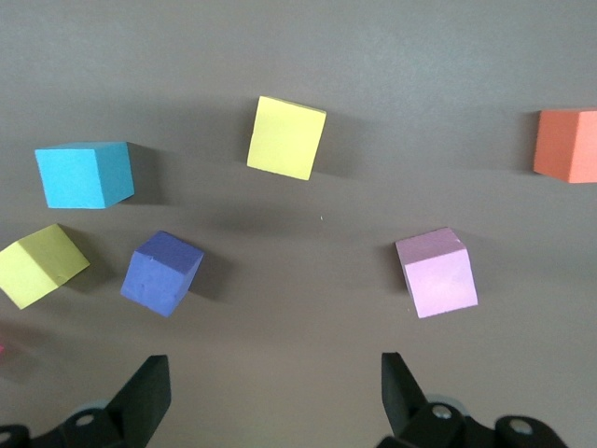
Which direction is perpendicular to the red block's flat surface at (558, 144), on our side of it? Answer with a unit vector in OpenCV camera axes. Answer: [-0.99, 0.05, 0.10]
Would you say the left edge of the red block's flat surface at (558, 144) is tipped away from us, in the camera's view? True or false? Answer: True.
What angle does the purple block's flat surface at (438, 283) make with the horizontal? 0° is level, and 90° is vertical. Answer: 1 degree.
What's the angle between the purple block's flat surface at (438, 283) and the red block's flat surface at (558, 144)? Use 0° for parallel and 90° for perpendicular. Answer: 89 degrees.
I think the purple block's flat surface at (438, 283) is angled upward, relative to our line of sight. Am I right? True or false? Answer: False.
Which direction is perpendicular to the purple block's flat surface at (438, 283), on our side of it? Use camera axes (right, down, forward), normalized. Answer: [-0.09, 0.32, -0.94]
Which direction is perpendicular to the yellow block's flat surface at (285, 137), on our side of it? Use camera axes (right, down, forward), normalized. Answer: [-0.11, 0.34, -0.93]
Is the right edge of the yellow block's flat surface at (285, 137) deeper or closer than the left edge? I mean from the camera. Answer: Closer.
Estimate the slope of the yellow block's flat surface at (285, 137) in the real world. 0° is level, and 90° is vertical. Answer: 1 degree.
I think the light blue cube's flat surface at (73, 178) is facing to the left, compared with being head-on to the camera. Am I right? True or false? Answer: True.
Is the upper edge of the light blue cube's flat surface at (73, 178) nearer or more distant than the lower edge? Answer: Nearer.
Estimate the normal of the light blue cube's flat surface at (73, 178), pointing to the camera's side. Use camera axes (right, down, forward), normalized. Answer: [-0.09, 0.33, -0.94]
